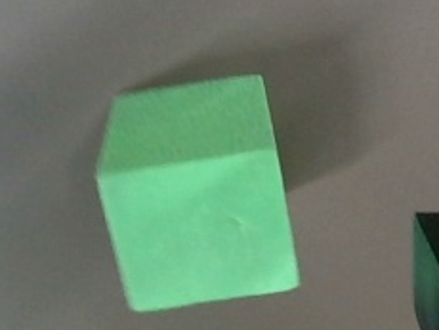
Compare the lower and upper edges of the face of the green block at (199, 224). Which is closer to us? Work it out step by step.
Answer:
Normal (right, down, forward): (0.00, 0.51, -0.86)
Result: Upper.
